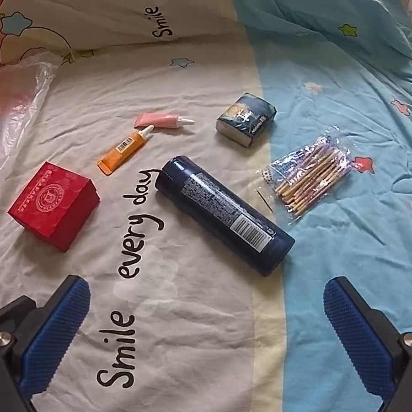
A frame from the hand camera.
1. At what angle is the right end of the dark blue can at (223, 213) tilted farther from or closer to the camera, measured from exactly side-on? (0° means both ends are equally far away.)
Closer by 19°.
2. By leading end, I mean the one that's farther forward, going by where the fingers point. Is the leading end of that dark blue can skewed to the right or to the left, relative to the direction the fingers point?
Left.
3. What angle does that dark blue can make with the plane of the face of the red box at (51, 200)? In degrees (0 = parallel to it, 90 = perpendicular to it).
1°.
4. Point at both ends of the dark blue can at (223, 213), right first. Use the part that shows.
(280, 262) and (165, 164)
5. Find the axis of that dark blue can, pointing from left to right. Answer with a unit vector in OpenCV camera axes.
(0.70, 0.61, -0.37)
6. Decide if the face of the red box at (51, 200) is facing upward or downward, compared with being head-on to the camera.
Up.
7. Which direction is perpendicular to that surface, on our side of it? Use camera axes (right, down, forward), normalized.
(-0.04, -0.51, -0.86)
